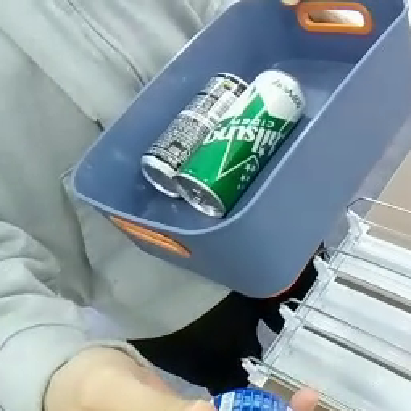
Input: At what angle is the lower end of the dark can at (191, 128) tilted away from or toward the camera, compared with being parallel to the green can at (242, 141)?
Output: 1 degree away
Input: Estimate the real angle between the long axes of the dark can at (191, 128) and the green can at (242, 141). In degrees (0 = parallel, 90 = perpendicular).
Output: 2 degrees
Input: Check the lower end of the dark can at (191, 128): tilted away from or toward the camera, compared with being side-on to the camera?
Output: Toward
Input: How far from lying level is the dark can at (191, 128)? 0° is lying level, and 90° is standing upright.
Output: 1 degree
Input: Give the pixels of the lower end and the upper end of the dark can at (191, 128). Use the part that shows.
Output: (146, 181) and (237, 75)
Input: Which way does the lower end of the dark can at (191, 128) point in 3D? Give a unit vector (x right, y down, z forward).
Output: [-0.58, 0.75, -0.32]
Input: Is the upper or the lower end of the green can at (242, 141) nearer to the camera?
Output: Lower
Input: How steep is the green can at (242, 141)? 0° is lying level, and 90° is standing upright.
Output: 1 degree
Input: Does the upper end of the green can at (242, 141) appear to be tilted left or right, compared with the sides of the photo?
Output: Right
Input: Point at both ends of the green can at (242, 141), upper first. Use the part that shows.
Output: (293, 78) and (194, 206)
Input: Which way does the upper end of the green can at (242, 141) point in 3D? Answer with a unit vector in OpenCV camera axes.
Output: [0.55, -0.77, 0.33]
